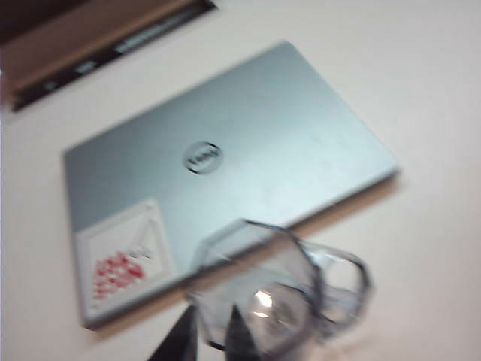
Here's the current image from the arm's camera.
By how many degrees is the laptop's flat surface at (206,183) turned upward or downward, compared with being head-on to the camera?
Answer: Up by 32°
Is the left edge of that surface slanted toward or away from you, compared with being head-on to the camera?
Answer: Away
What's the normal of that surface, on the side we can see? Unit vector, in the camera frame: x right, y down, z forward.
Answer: [-0.26, -0.50, -0.82]
